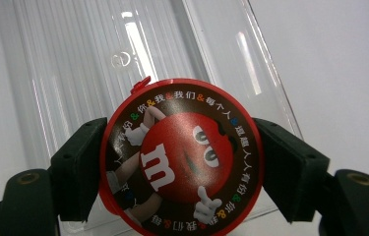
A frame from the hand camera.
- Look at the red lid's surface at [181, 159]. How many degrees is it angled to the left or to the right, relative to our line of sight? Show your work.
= Normal (right, down, forward): (0.12, -0.11, -0.99)
Result: Right by 6°
